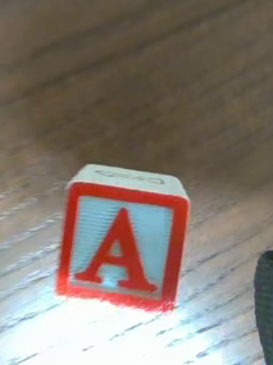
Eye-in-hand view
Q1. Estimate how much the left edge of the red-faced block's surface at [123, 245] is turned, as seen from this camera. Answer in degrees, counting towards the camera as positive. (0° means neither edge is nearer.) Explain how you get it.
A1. Normal (right, down, forward): [-0.02, 0.16, -0.99]
Result: -3

